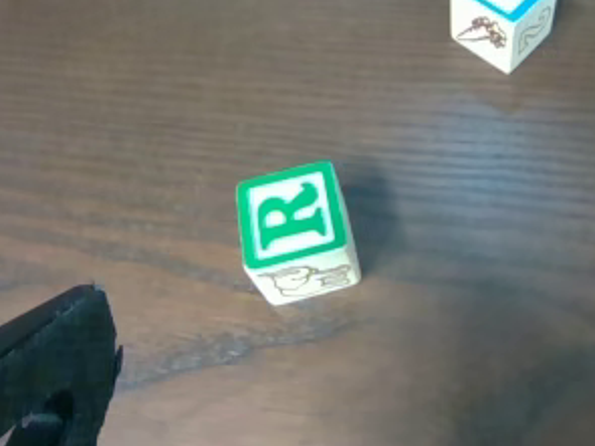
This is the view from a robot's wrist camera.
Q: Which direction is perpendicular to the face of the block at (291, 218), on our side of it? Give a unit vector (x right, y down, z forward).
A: [-0.22, -0.39, -0.89]
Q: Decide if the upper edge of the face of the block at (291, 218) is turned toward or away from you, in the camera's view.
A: away
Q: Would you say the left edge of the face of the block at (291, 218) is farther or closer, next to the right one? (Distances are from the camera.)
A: farther
